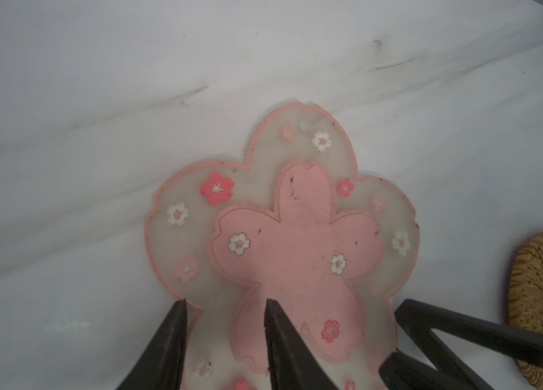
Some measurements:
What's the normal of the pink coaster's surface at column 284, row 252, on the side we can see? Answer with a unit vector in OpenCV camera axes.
[0.42, -0.05, -0.91]
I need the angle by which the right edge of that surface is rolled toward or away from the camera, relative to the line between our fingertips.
away from the camera by 14 degrees
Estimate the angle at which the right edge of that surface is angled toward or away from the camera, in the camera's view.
away from the camera by 28 degrees
